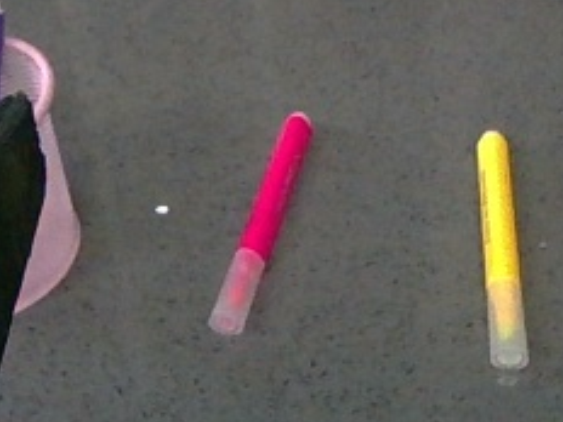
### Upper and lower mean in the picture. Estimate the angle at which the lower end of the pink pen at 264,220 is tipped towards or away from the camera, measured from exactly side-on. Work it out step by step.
Ends: lower 223,333; upper 302,114
Axis, upper to lower (right, down, forward): x=-0.26, y=0.74, z=-0.61
Result: towards the camera by 38 degrees

